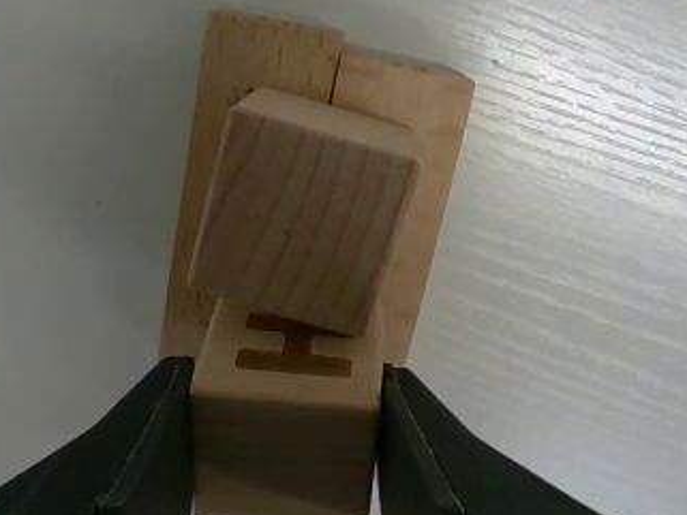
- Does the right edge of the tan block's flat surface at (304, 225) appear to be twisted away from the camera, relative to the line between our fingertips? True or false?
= False.
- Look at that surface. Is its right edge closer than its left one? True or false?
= True.
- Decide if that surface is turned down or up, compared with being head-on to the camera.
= Down.
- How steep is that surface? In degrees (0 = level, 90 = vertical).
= 4°.
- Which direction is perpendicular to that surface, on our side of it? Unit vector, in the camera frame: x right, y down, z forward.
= [-0.11, 0.29, -0.95]
